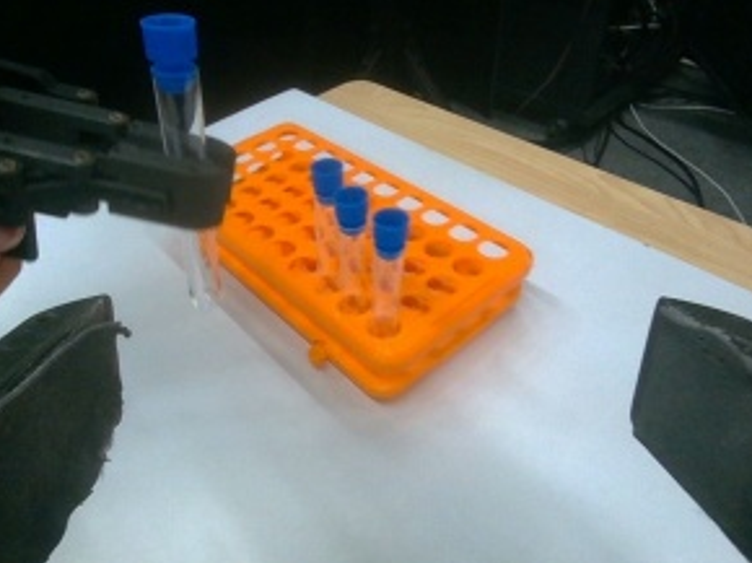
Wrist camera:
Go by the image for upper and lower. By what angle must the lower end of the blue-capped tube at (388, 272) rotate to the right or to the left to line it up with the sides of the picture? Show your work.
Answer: Ends: lower (384, 336); upper (391, 208)
Result: Turn it 3 degrees right.
